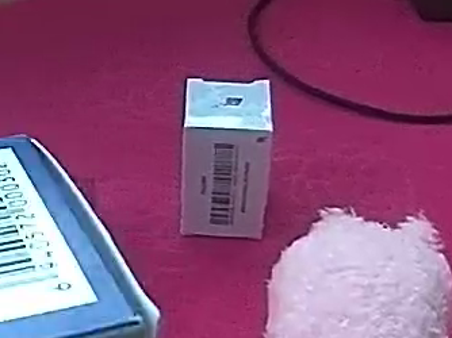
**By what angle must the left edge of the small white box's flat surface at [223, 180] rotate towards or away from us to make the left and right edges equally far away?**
turn it 1° towards us

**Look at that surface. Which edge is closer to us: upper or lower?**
upper

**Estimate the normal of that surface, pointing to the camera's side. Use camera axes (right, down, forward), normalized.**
(-0.02, 0.57, -0.82)

